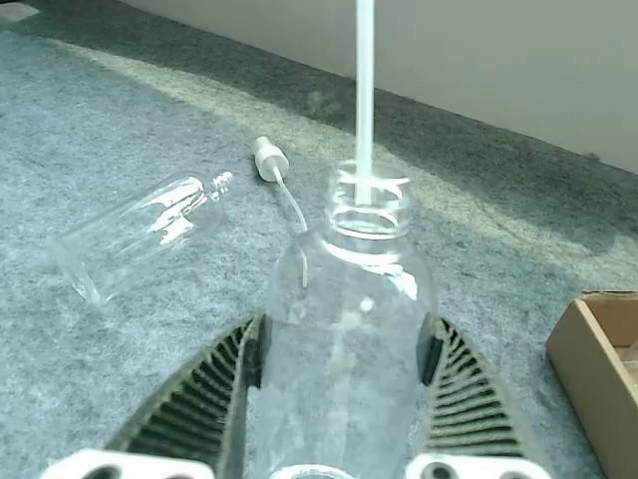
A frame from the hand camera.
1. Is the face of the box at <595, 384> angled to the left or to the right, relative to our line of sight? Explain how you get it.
Normal (right, down, forward): (-1.00, -0.02, -0.08)
Result: left
